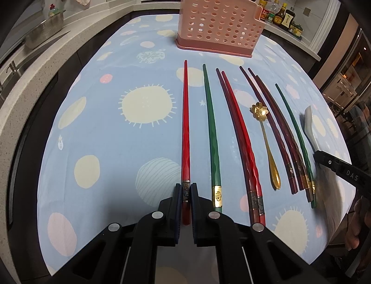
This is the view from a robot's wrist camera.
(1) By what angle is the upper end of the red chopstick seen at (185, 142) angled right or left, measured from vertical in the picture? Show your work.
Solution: Ends: upper (185, 60); lower (185, 225)
Result: 0 deg
